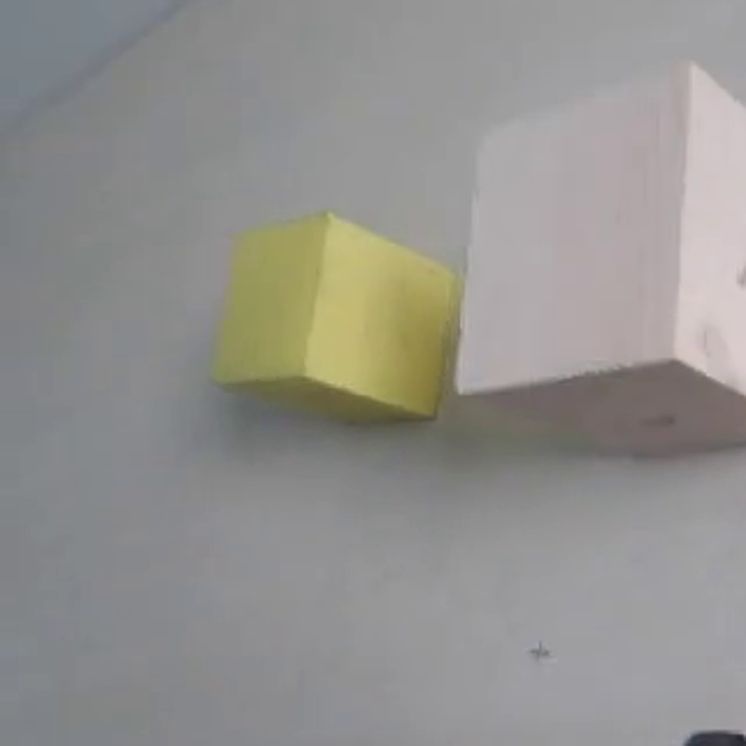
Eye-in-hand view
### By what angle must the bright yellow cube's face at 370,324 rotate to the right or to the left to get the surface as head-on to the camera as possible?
turn it left by 38°

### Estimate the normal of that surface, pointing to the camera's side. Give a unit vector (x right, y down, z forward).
x=0.62, y=-0.06, z=-0.79

